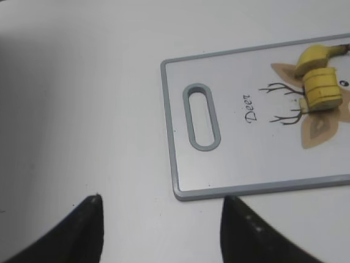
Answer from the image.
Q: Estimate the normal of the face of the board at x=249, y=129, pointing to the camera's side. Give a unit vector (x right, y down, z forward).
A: (-0.04, -0.54, -0.84)
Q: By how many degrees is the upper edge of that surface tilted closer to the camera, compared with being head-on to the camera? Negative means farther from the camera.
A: -34
